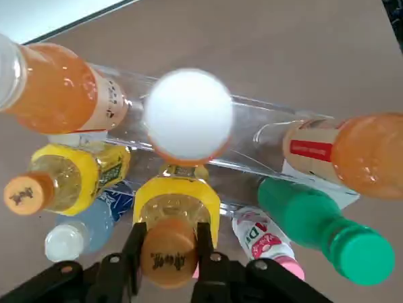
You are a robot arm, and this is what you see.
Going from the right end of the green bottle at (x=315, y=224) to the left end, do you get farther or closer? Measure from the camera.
Farther.

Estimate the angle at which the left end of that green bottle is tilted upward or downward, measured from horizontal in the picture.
Upward by 37°.

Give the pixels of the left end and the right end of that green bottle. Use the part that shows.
(x=261, y=183) and (x=387, y=277)

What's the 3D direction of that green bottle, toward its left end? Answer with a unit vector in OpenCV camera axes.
(-0.16, -0.17, 0.97)

